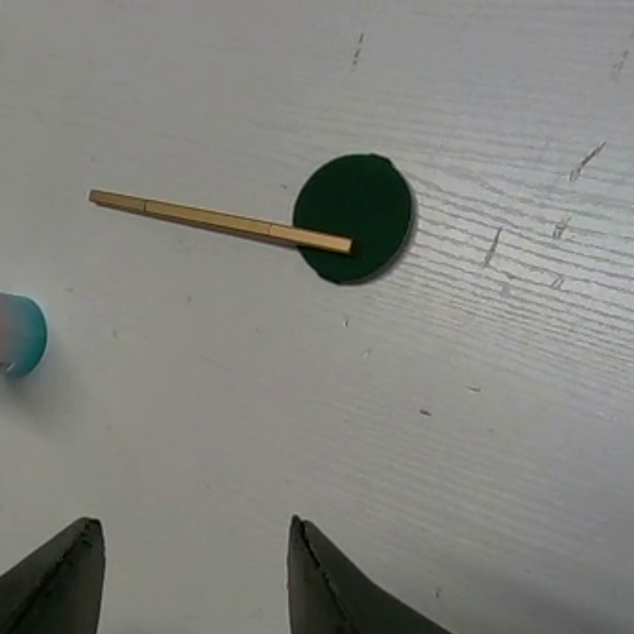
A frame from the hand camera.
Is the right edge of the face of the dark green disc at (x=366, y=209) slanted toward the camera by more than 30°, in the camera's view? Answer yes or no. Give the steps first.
Normal (right, down, forward): [-0.39, -0.15, -0.91]
Result: No
